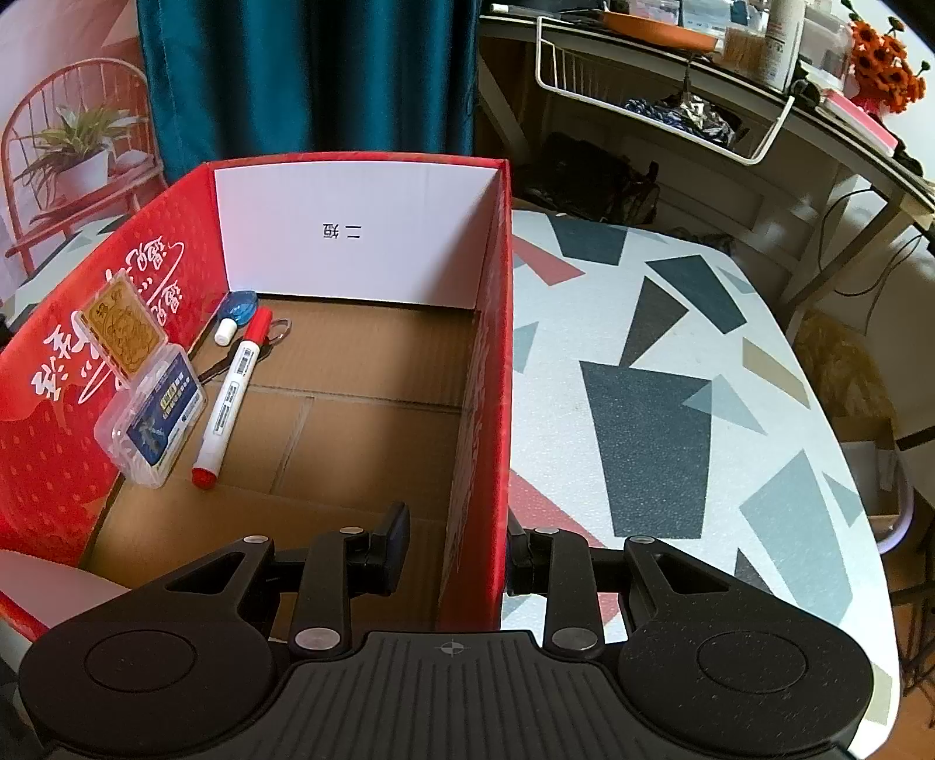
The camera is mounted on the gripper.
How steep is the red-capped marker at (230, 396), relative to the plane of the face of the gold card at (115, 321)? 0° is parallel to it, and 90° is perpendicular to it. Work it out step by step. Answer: Ends: upper (266, 307); lower (201, 488)
Axis, lower to upper (right, down, forward): (-0.02, -0.76, 0.65)
Other normal: (0.99, 0.10, -0.01)
Result: 6°.
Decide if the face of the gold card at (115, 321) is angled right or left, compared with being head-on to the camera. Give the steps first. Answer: Normal (right, down, forward): (0.99, 0.10, -0.01)
Result: Right.
